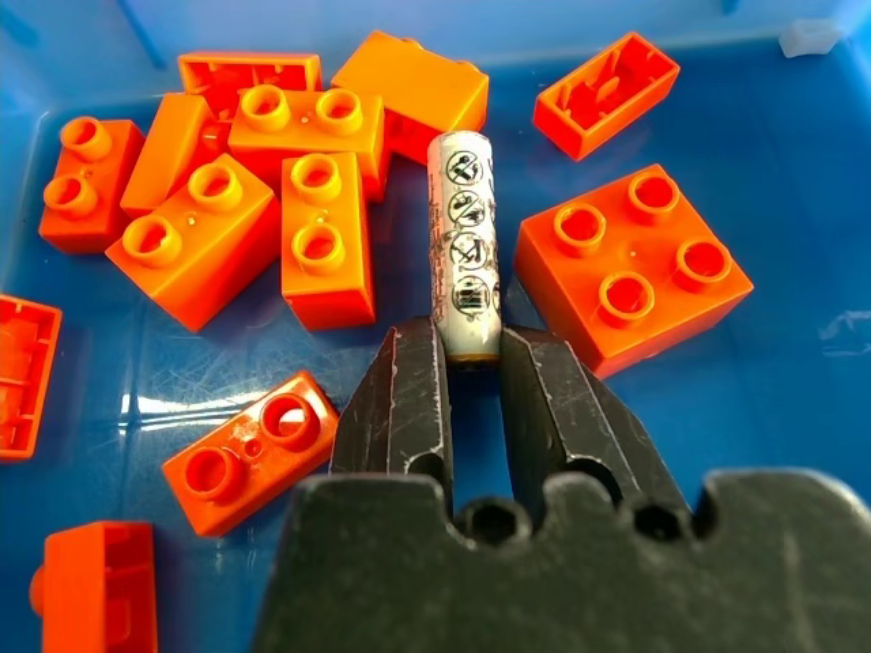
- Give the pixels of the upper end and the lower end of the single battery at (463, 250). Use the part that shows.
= (456, 131) and (470, 362)
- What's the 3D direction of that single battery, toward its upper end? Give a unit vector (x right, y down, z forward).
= [-0.04, -0.95, 0.31]
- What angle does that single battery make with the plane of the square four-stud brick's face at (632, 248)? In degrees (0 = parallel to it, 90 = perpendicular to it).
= 8 deg.
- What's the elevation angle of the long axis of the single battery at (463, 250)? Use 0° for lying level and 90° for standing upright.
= 4 deg.
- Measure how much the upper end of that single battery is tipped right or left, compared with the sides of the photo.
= Left by 3 deg.
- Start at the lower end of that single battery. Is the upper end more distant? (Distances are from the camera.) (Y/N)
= Y
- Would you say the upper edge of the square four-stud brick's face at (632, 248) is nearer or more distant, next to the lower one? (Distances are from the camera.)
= More distant.
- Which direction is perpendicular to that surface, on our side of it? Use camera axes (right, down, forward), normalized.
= [0.02, -0.44, -0.90]
